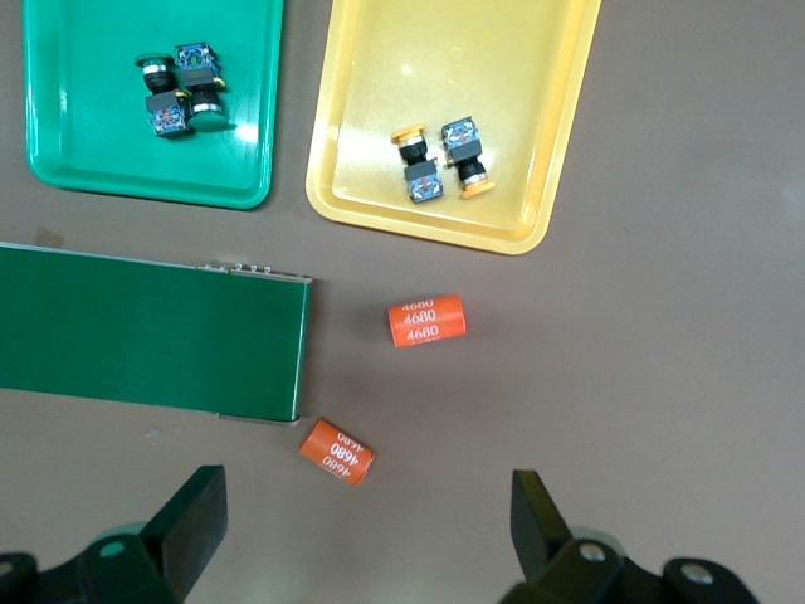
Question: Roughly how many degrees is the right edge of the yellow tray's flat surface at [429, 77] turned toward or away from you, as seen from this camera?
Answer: 4° away from me

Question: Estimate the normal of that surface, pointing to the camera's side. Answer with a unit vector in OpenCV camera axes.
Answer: (0.01, 0.18, -0.98)

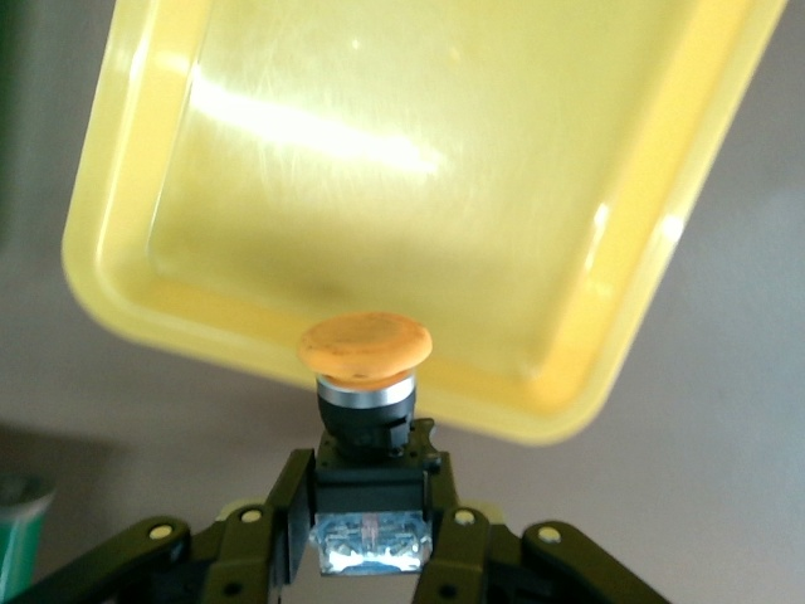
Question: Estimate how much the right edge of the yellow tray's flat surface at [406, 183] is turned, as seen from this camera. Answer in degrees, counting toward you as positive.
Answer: -10

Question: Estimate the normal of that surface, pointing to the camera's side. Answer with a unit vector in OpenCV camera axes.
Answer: (0.16, 0.23, -0.96)

